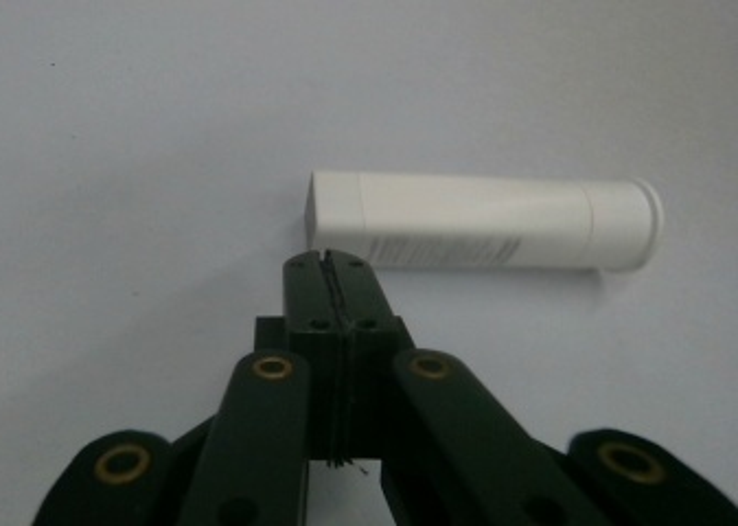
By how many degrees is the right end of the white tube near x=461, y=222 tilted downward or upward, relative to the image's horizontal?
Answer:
Down by 2 degrees.
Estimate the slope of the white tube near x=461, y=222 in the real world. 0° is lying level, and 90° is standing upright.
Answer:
2 degrees.
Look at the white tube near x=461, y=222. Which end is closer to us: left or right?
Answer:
Left.
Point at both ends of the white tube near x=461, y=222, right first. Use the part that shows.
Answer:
x=660, y=230 and x=305, y=216
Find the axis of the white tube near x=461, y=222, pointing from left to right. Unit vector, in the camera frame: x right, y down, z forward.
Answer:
(0.97, 0.03, 0.25)
